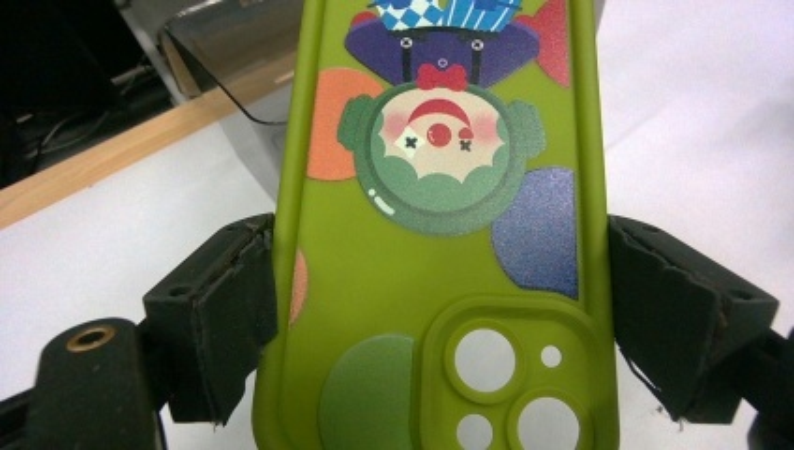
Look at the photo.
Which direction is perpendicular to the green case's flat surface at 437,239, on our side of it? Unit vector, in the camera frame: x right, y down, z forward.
[-0.04, -0.20, -0.98]

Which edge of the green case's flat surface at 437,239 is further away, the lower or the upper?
Upper.

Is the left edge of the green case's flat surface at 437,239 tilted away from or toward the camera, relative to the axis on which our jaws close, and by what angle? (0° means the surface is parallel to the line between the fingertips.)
Away by 2 degrees.

